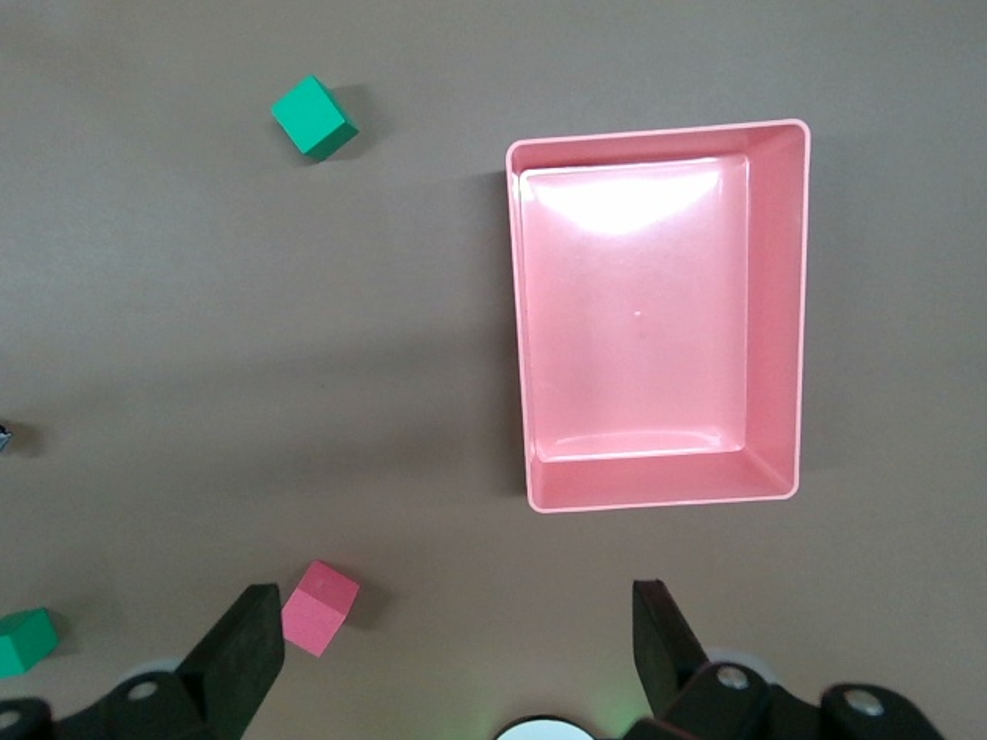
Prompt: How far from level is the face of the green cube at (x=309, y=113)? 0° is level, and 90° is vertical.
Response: 1°.

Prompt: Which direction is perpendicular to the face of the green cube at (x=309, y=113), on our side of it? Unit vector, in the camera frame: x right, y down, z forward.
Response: (-0.04, 0.23, -0.97)

